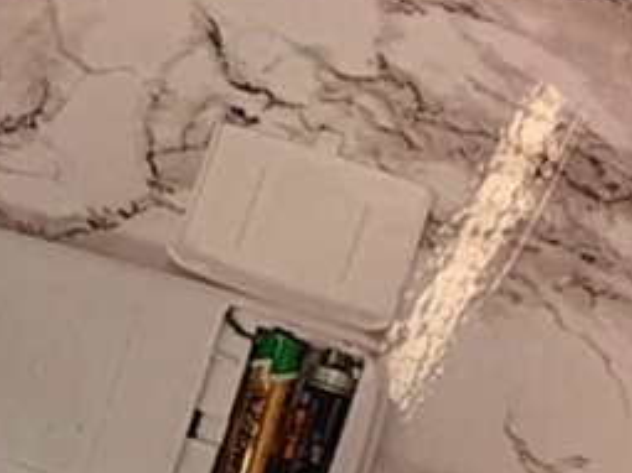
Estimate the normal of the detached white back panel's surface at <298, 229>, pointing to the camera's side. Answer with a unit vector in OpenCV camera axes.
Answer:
x=-0.03, y=-0.24, z=-0.97
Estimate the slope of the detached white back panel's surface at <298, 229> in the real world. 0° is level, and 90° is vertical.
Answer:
1 degree
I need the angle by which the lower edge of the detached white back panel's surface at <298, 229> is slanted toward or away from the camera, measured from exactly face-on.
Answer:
Toward by 14 degrees
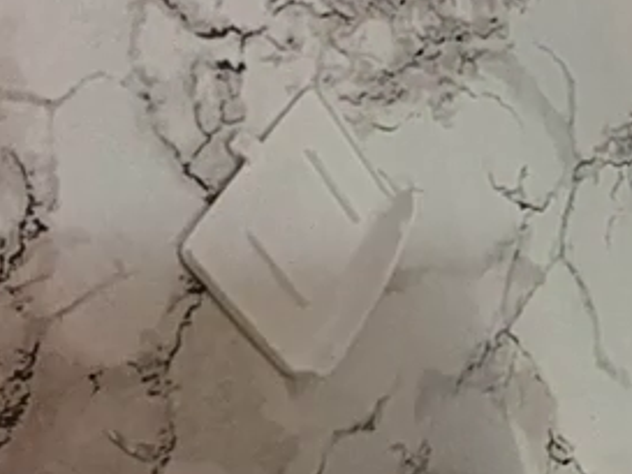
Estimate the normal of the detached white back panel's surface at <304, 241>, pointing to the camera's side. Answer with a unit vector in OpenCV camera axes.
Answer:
x=0.68, y=-0.18, z=-0.71
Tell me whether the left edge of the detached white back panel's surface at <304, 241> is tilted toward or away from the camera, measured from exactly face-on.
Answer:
Toward
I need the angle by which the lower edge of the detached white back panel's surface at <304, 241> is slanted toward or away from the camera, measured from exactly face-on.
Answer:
Toward by 14 degrees
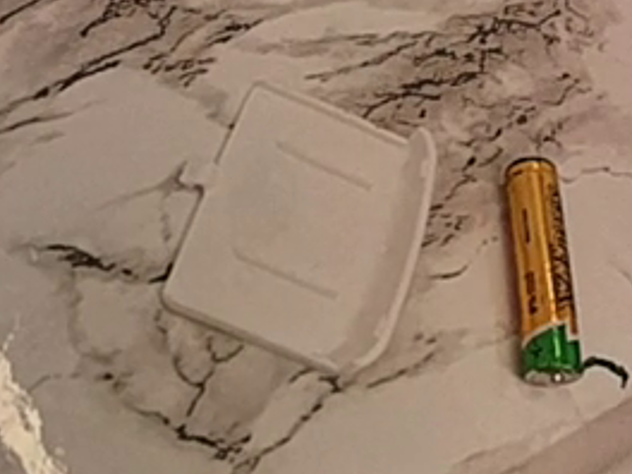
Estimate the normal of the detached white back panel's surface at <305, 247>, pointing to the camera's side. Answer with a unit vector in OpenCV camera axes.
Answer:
x=0.28, y=-0.45, z=-0.85
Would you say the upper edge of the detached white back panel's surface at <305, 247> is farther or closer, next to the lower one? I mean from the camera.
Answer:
Farther
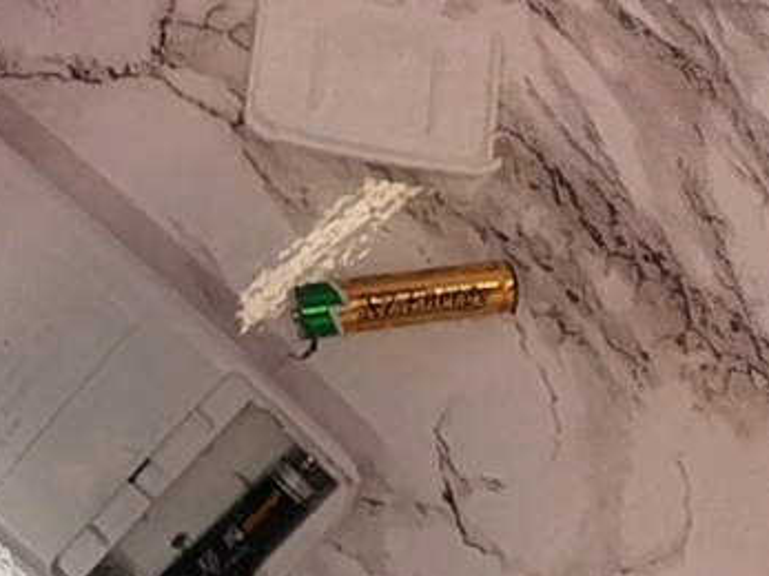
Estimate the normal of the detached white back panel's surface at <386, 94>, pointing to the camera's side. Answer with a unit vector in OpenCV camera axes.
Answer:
x=0.24, y=-0.07, z=-0.97
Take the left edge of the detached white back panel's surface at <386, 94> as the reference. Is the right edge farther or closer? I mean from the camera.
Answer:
Farther
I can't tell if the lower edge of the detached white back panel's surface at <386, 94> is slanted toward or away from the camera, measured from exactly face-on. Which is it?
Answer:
Toward
